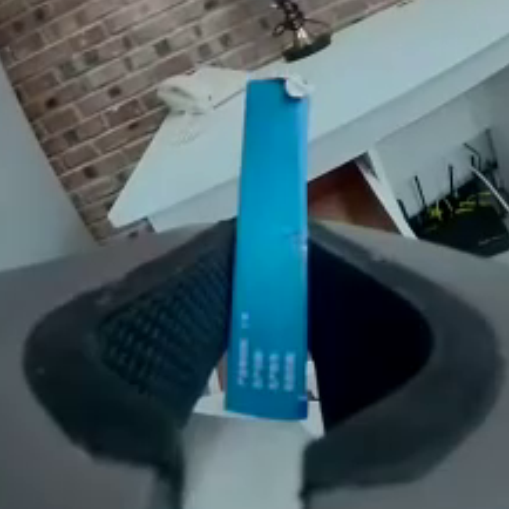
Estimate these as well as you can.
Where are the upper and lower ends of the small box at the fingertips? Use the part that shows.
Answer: <275, 78> and <265, 418>
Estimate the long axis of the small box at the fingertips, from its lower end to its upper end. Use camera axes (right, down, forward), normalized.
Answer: (0.04, -1.00, 0.00)
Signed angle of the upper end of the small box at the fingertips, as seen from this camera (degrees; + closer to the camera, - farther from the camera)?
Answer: -3
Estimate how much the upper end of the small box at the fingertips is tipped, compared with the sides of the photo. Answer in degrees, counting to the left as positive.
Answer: -2
